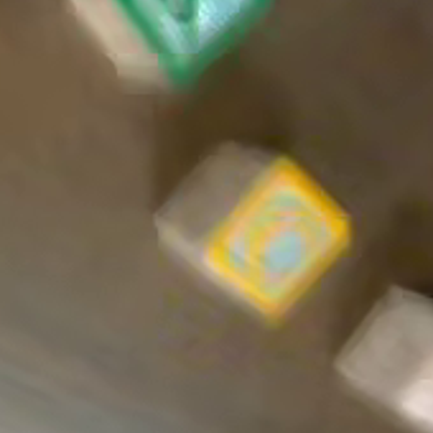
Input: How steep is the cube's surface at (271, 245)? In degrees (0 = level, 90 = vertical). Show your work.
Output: Normal (right, down, forward): [0.47, 0.23, -0.85]
Up: [0.48, 0.23, -0.85]
Result: 0°
